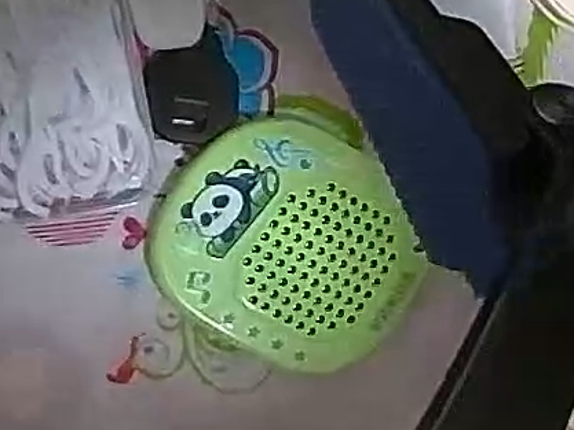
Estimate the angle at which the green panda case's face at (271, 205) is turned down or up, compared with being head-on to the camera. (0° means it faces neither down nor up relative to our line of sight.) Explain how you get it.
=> Normal (right, down, forward): (0.32, 0.08, -0.94)
Result: Down by 4 degrees.
